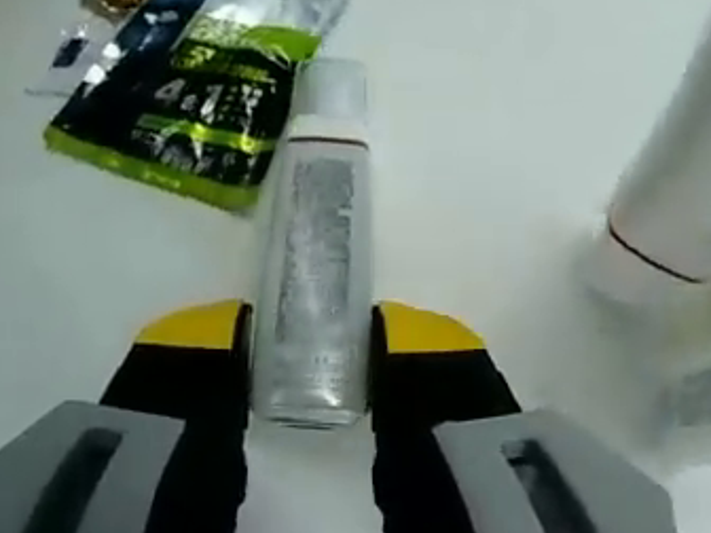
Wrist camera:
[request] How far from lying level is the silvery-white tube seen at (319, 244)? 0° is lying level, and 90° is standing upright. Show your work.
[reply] Ends: lower (305, 426); upper (331, 60)
Axis, upper to lower (right, down, forward): [-0.01, 0.91, -0.42]
Up: [-0.04, -0.34, -0.94]
Result: 5°.
